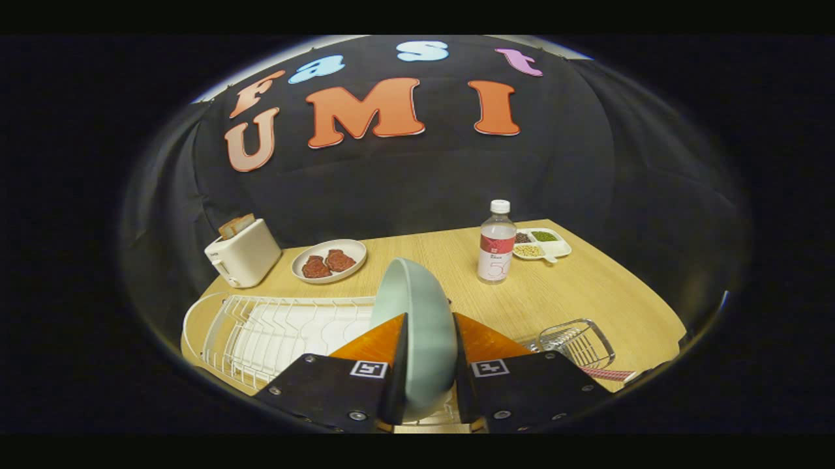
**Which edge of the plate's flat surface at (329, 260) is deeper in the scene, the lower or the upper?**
the upper edge

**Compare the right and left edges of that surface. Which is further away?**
the left edge

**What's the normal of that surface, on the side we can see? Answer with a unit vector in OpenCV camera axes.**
(-0.09, -0.88, -0.48)

